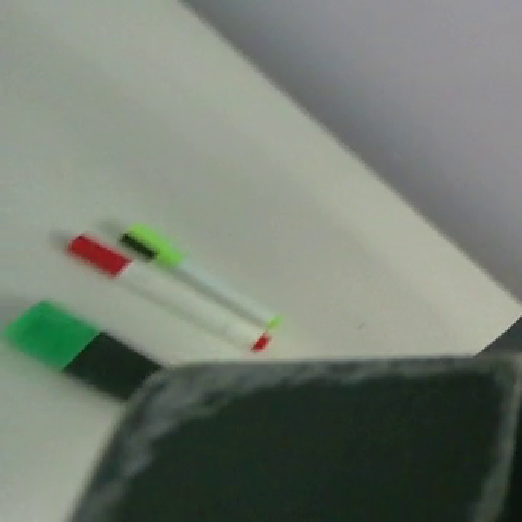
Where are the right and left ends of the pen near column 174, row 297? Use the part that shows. column 265, row 347 and column 73, row 241
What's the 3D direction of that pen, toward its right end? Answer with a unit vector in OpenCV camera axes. x=0.81, y=0.58, z=0.06
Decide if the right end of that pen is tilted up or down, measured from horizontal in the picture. down
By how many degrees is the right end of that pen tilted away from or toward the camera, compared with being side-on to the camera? 1 degree away
